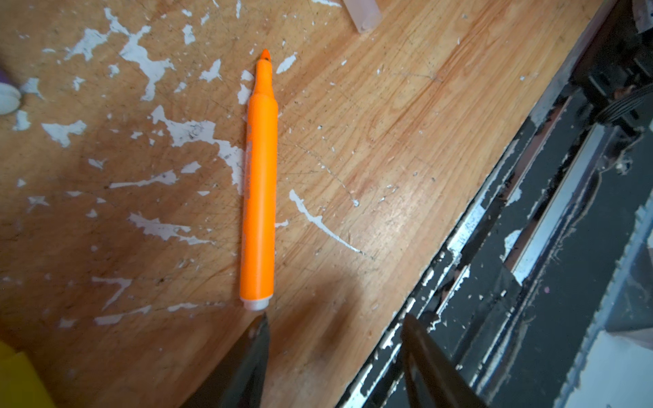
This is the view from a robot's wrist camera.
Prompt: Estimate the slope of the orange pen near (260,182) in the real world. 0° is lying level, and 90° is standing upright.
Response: 1°.

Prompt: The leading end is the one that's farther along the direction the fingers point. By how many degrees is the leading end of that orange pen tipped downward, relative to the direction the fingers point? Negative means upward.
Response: -59

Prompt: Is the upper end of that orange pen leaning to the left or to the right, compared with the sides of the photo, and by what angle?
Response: To the right by 2°.

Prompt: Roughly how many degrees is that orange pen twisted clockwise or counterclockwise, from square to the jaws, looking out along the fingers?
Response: Clockwise by 1°.

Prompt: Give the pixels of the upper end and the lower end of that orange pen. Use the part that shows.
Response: (265,49) and (256,310)

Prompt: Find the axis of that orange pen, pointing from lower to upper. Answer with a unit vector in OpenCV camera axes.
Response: (0.01, -1.00, 0.05)

